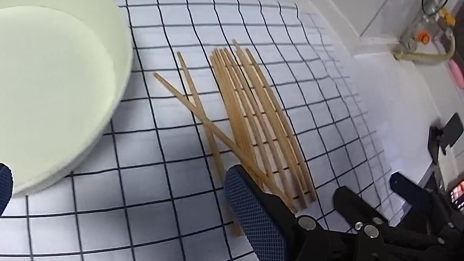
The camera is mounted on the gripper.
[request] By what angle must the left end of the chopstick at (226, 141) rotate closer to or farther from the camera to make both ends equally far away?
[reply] Turn it farther from the camera by 3 degrees.
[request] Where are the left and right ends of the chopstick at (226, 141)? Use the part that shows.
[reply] (154, 72) and (294, 211)
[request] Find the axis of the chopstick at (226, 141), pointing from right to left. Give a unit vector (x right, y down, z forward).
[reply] (-0.73, -0.69, -0.03)
